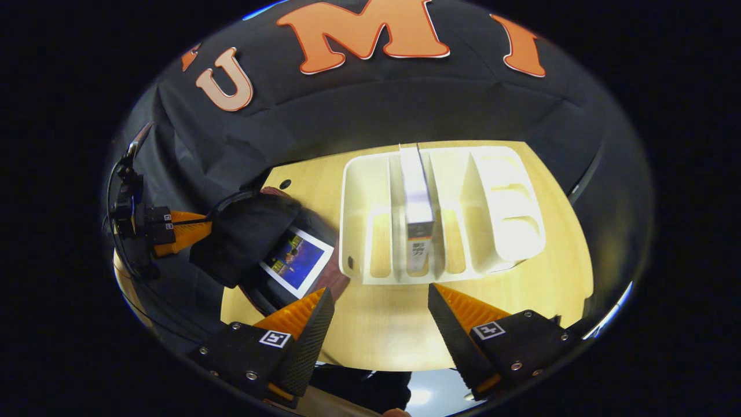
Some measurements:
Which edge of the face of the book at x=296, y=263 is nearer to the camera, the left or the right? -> Right.
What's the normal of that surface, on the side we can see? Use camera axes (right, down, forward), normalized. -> x=-0.18, y=-0.56, z=-0.81
